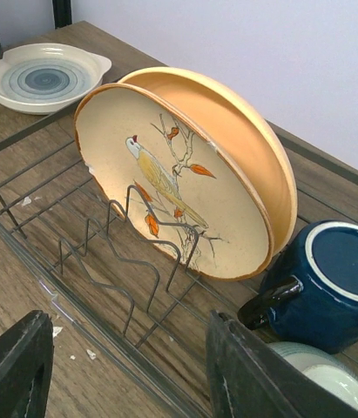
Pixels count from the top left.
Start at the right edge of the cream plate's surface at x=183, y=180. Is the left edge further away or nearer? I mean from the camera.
Further away.

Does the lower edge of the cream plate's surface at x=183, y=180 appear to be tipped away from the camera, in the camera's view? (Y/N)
Y

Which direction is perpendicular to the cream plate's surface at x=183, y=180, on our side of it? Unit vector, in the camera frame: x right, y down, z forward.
[-0.61, 0.65, -0.45]

